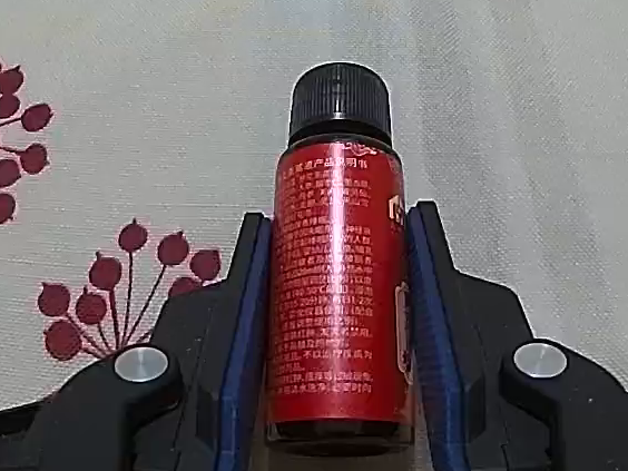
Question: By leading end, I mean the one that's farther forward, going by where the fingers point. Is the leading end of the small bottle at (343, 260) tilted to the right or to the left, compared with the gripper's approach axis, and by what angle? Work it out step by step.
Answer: Ends: upper (342, 63); lower (343, 455)
Axis, lower to upper (right, down, forward): (0.02, -0.88, 0.47)
Fingers: (0.02, -0.49, 0.87)
Result: 0°

